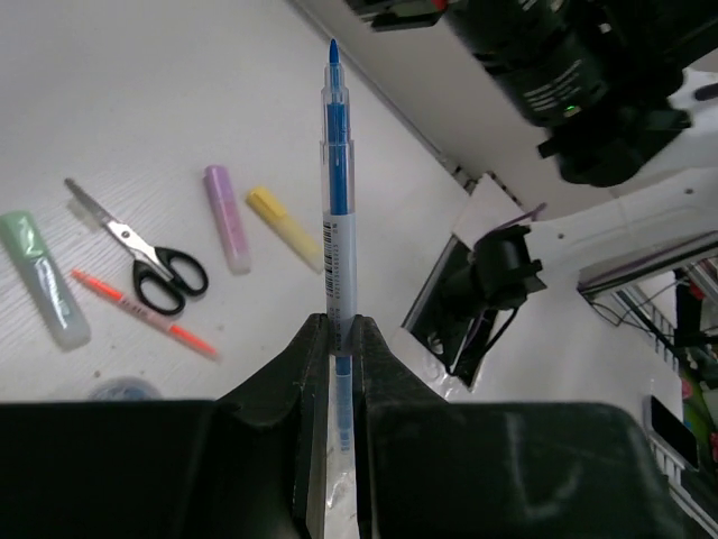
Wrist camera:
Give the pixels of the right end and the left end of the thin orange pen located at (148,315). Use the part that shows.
(217,355) and (71,271)
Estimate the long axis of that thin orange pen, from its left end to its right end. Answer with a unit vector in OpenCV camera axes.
(0.78, 0.55, 0.28)
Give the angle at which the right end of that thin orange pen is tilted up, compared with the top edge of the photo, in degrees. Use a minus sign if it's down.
-30
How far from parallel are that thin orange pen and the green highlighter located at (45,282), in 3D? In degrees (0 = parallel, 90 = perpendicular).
32°
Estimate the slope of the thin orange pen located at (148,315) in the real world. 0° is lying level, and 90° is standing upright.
1°
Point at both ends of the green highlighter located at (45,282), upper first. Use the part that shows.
(9,212) and (78,346)
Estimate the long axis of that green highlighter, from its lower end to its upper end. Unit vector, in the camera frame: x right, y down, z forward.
(-0.48, -0.88, 0.05)
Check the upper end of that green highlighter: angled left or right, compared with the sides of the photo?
Left
